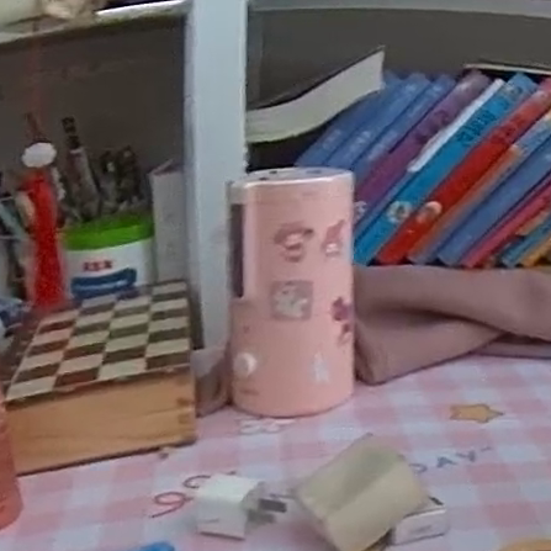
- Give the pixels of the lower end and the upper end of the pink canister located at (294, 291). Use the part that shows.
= (296, 415) and (295, 168)
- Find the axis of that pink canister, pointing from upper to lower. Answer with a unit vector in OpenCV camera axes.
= [0.04, 0.98, 0.22]
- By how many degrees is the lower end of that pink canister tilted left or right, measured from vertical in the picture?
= 0 degrees.
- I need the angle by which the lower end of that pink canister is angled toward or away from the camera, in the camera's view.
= Away by 14 degrees.
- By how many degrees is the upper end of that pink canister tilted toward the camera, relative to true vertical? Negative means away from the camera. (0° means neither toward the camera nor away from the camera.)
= 0
